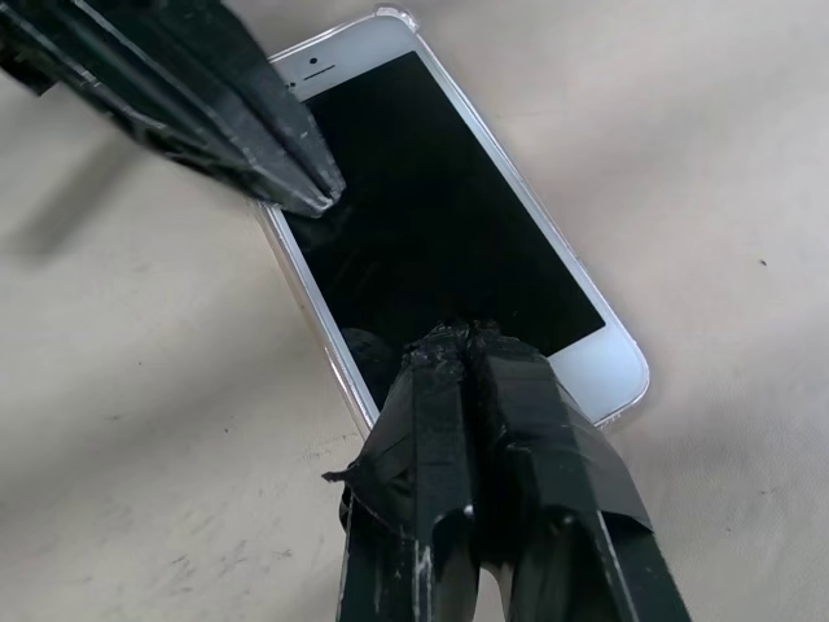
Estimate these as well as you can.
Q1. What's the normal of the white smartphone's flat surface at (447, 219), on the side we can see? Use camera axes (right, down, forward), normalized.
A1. [-0.02, -0.32, -0.95]

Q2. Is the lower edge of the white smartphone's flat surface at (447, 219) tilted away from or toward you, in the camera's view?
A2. Toward

